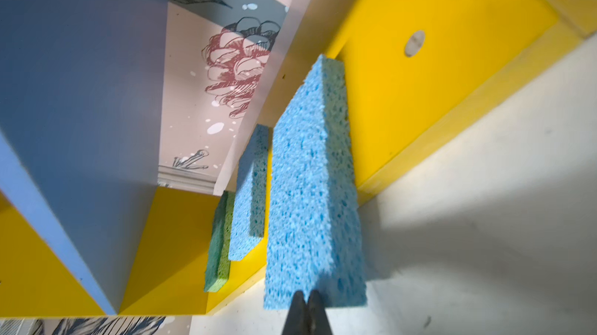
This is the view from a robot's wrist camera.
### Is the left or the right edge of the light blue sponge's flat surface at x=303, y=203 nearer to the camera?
The right edge

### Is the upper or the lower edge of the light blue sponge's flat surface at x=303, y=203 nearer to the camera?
The lower edge

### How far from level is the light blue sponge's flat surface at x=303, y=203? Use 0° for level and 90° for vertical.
3 deg

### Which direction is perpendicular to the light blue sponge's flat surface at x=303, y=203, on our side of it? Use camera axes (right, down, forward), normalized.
x=-0.88, y=-0.21, z=-0.43

